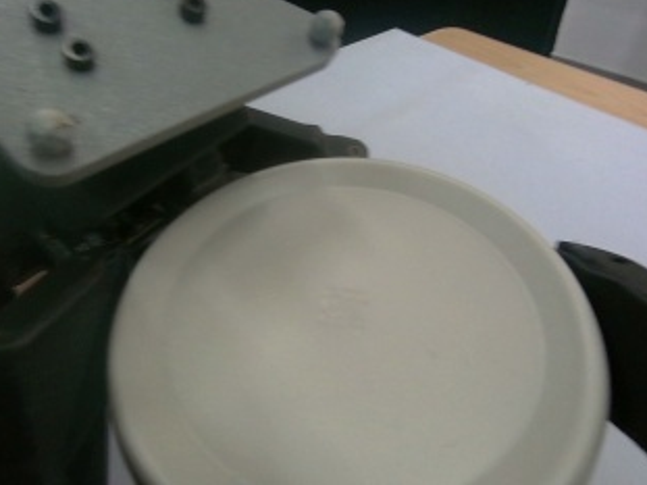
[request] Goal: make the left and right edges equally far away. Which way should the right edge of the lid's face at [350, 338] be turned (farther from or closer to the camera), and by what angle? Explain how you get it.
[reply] Normal (right, down, forward): [0.03, -0.64, -0.77]
Result: Turn it 5 degrees closer to the camera.
